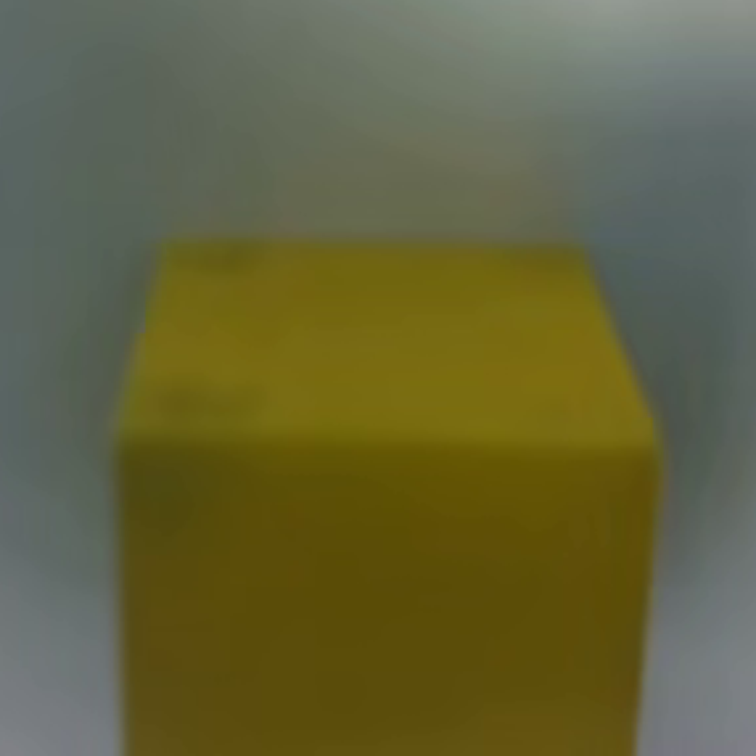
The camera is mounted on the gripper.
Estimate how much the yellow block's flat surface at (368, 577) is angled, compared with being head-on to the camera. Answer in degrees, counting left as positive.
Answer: -2
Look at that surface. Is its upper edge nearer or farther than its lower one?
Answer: Nearer.
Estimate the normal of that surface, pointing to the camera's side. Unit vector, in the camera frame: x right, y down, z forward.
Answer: [0.04, 0.46, -0.89]
